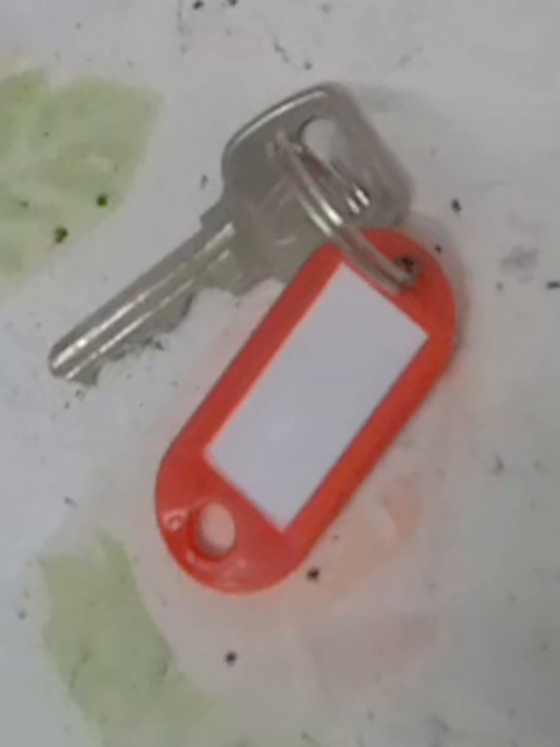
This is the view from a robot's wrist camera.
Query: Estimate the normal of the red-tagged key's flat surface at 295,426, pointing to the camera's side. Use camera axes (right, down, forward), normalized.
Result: (-0.27, -0.09, -0.96)
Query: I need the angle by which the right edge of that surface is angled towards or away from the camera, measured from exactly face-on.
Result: 15° towards
